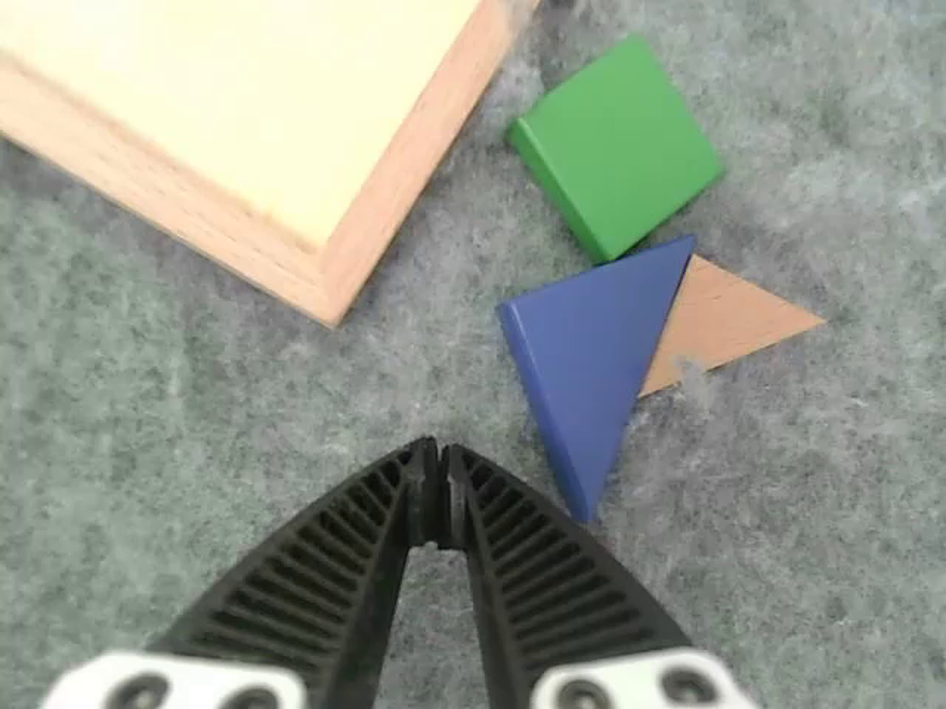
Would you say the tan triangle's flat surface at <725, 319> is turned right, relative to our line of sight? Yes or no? yes
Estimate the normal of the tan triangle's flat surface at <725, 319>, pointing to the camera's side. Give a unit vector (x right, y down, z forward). [0.23, 0.02, -0.97]
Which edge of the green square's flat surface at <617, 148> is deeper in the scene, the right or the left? the right edge
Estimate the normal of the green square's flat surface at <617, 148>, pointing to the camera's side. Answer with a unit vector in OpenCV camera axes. [0.20, -0.02, -0.98]
